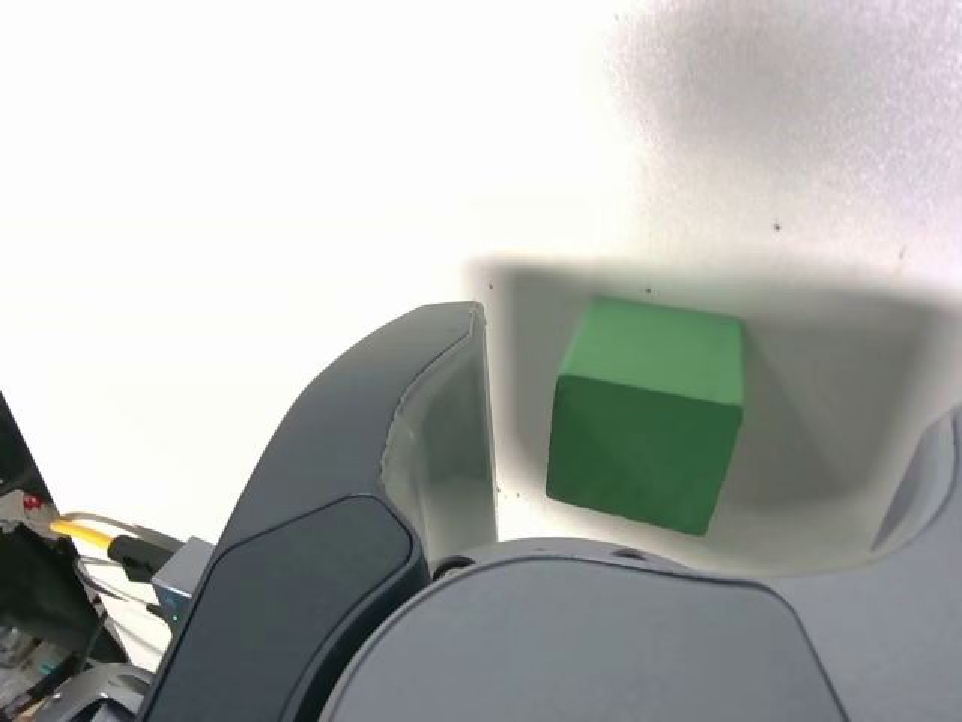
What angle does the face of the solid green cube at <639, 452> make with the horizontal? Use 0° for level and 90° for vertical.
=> 7°.
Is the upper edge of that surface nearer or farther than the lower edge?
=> Nearer.
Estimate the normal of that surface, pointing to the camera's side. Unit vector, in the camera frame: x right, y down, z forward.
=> x=-0.30, y=0.42, z=-0.86
